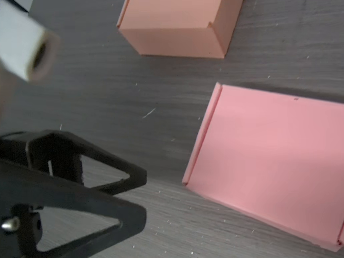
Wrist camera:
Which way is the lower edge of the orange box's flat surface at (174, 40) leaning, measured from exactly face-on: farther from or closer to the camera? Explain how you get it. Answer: Normal (right, down, forward): [-0.37, 0.89, -0.26]
Result: farther from the camera
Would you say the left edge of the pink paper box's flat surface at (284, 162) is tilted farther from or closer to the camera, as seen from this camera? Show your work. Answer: Normal (right, down, forward): [-0.58, -0.41, -0.70]
Result: farther from the camera
